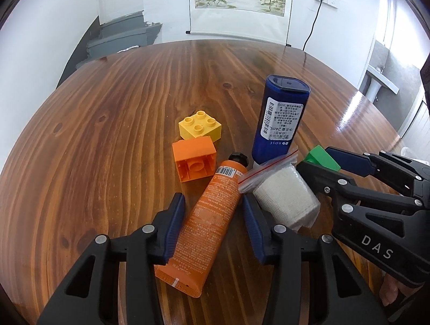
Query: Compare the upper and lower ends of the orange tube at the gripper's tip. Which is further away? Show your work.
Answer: Ends: upper (233, 159); lower (177, 291)
Axis, lower to upper (right, down, forward): x=0.34, y=-0.75, z=0.57
Result: Upper.
